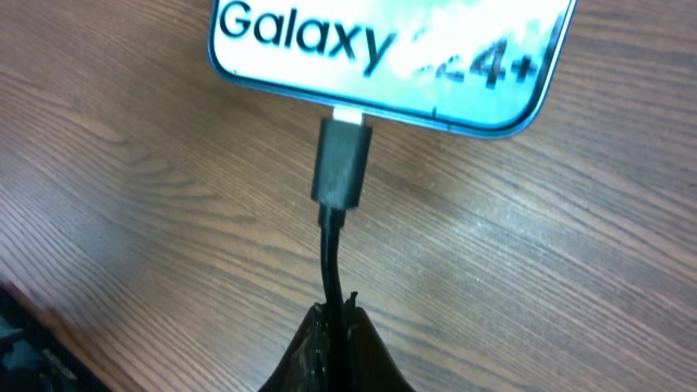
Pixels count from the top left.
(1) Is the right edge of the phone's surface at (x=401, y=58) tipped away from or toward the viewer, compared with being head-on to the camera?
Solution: toward the viewer
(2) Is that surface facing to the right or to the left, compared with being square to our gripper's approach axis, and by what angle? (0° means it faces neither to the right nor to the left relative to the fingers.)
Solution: to the left by 17 degrees
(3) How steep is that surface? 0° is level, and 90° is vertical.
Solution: 20 degrees
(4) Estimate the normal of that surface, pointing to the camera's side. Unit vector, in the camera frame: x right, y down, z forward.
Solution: [-0.29, 0.16, -0.94]
